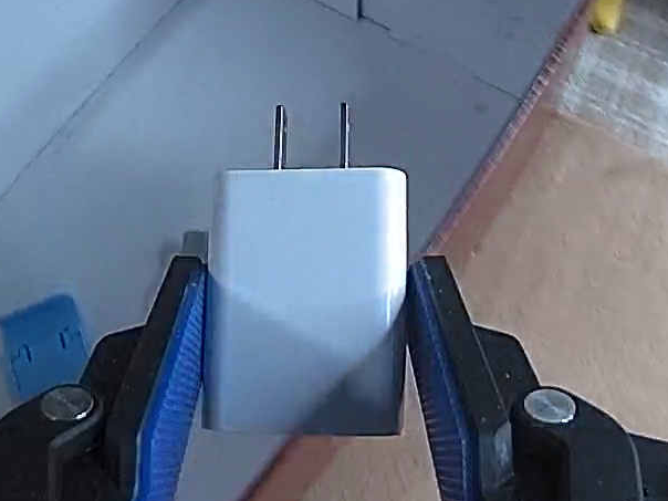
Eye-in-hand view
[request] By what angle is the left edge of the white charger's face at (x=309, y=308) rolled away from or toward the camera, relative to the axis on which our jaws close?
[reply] Away by 3 deg
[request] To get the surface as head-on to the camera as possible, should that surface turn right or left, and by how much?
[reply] Turn it right by 2 deg
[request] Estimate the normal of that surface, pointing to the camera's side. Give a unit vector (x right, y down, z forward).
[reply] [0.00, -0.05, -1.00]
